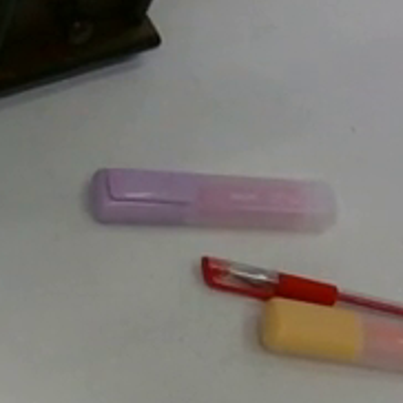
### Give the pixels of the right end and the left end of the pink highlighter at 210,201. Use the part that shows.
336,210 and 87,194

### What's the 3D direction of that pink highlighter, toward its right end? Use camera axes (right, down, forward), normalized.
[0.89, 0.07, 0.46]

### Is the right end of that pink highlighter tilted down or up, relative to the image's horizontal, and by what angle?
down by 4°

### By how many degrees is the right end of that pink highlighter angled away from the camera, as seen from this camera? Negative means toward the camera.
28

